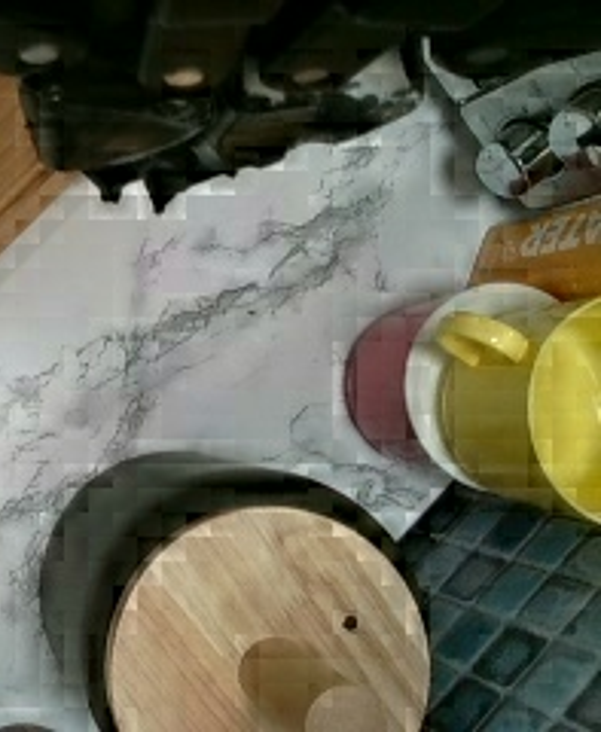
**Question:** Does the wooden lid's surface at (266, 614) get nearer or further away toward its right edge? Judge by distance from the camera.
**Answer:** Further away.

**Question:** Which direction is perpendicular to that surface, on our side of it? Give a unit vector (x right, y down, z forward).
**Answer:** (0.43, -0.02, -0.90)

